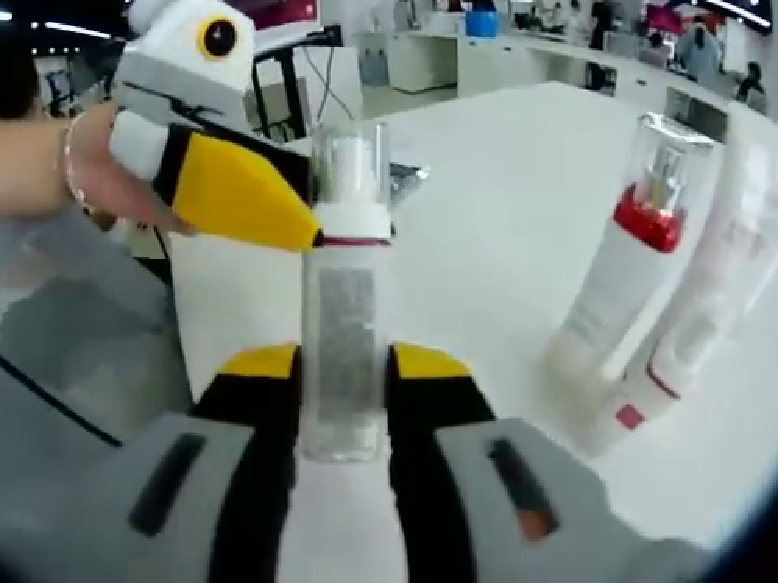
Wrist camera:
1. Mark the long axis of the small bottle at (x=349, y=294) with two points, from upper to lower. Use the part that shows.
(x=358, y=124) and (x=337, y=461)
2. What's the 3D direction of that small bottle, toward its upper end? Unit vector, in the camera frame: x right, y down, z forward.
[0.05, -1.00, -0.01]
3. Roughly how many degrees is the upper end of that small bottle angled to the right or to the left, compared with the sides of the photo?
Right by 4 degrees
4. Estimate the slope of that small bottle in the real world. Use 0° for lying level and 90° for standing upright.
43 degrees
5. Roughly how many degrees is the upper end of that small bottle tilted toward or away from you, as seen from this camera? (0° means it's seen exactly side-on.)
Toward by 2 degrees
